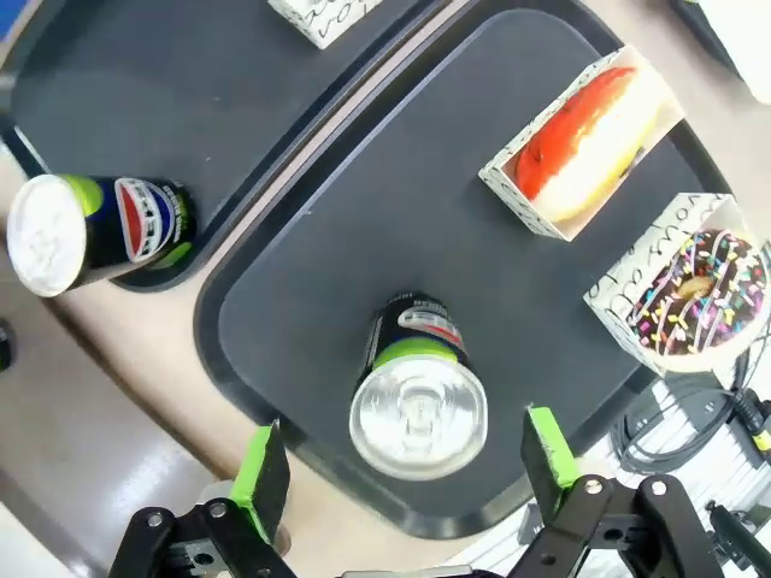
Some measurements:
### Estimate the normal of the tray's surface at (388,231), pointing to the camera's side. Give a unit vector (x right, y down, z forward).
[-0.01, 0.20, -0.98]

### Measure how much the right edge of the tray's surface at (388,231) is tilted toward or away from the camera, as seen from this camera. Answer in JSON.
{"direction": "none", "degrees": 0}

